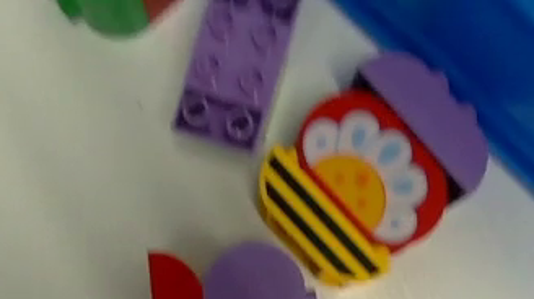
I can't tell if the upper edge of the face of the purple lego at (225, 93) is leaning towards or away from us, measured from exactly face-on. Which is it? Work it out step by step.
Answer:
Normal (right, down, forward): (0.05, -0.28, -0.96)
Result: Away.
